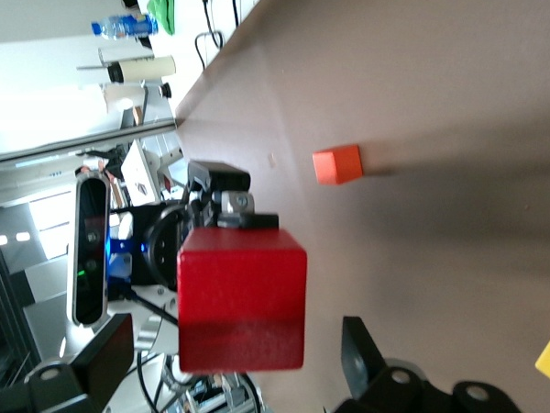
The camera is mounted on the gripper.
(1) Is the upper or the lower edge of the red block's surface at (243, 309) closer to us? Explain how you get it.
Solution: Normal (right, down, forward): [0.02, 0.18, -0.98]
Result: upper
